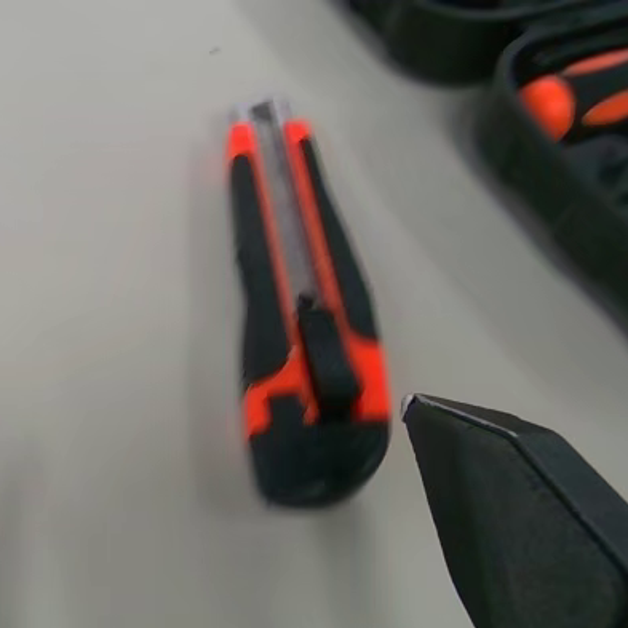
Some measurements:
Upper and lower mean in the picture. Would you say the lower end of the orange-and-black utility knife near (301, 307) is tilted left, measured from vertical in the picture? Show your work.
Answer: Ends: lower (335, 504); upper (265, 101)
Result: No.
